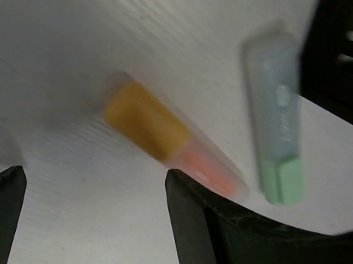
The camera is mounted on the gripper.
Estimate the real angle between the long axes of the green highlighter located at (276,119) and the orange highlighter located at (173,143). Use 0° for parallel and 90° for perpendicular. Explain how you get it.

Ends: upper (268,34); lower (283,205)
Axis, lower to upper (right, down, forward): x=-0.24, y=-0.78, z=-0.57
Other ends: right (240,193); left (112,97)
Other axis, left to right: x=0.57, y=0.46, z=0.68
Result: 27 degrees.

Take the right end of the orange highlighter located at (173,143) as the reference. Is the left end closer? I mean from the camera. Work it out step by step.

Ends: left (112,97); right (240,193)
Axis, right to left (right, down, forward): x=-0.57, y=-0.46, z=-0.68
Result: Yes.

